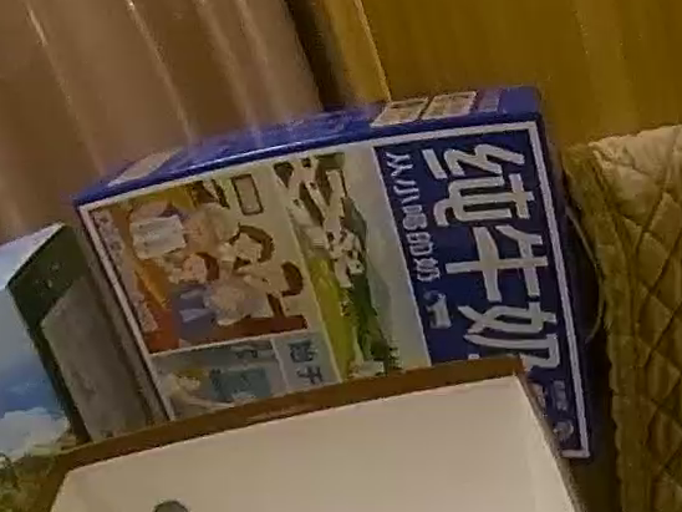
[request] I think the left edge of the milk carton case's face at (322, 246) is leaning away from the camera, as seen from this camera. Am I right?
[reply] yes
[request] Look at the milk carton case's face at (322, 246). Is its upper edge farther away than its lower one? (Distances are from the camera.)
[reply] no
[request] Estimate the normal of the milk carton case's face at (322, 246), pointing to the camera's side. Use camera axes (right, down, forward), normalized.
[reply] x=-0.20, y=0.33, z=-0.92
